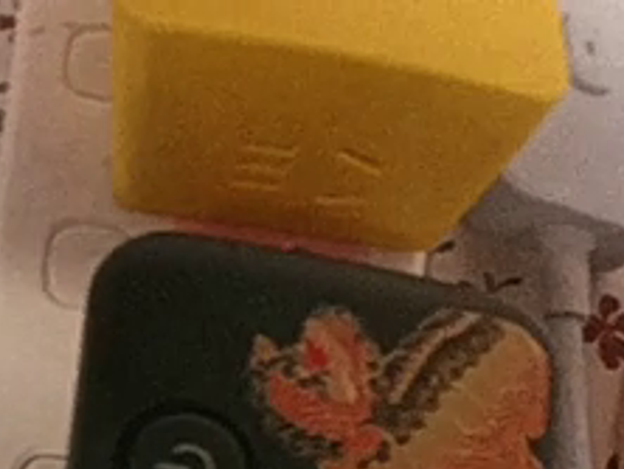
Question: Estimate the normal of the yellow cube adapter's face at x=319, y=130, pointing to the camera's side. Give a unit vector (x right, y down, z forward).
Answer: x=-0.04, y=0.92, z=-0.39

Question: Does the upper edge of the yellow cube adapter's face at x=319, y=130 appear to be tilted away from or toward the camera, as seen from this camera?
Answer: toward

